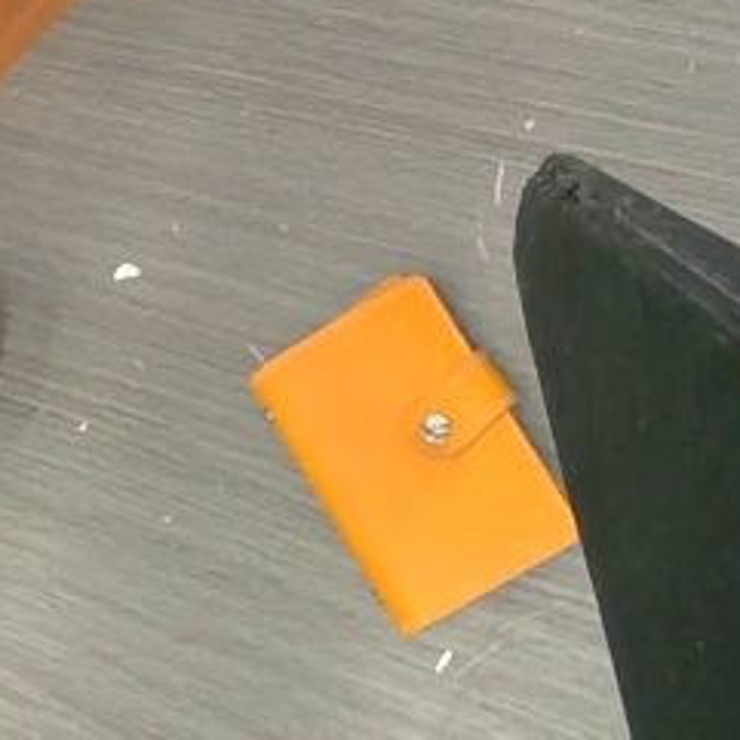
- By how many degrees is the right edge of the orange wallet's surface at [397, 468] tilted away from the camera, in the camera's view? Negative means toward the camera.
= -11
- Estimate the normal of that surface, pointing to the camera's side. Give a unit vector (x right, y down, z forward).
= x=-0.22, y=-0.07, z=-0.97
